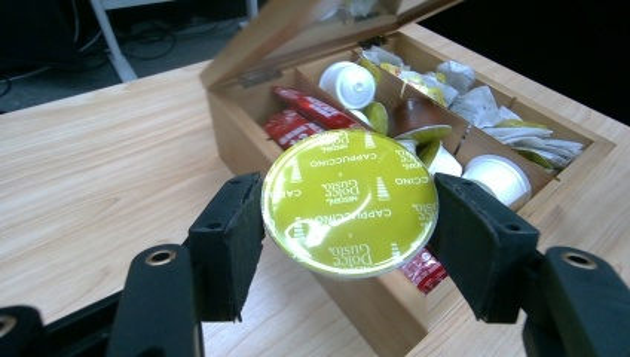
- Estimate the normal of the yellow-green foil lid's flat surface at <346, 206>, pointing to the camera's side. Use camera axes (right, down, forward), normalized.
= (-0.08, -0.55, -0.83)
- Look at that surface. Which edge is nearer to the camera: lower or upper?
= Lower
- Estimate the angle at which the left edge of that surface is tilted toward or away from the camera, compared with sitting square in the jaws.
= Away by 5°
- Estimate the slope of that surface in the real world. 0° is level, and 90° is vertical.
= 12°
